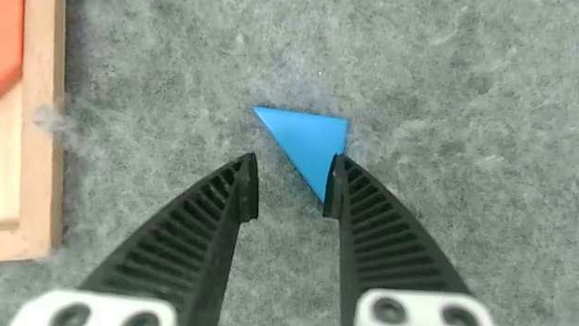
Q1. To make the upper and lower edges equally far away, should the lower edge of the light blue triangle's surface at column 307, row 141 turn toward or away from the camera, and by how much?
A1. turn it 6 degrees toward the camera

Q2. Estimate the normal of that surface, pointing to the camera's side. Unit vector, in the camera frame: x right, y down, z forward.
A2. [-0.03, 0.16, -0.99]

